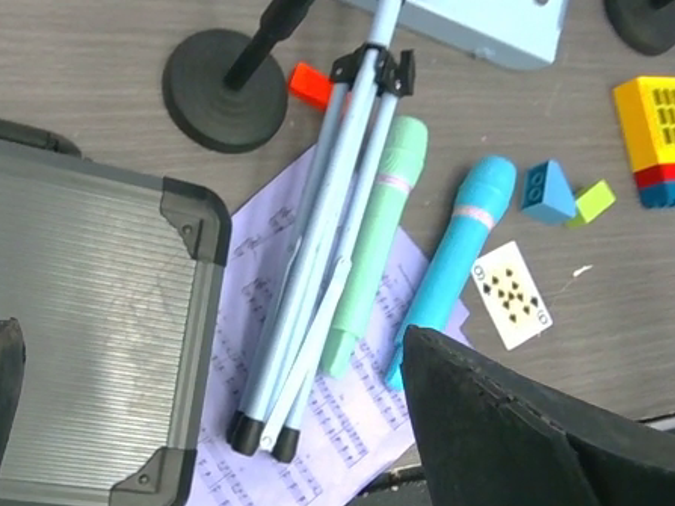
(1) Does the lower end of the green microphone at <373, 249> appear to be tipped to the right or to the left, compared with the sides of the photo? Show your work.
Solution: Ends: lower <332, 377>; upper <413, 118>
Result: Left.
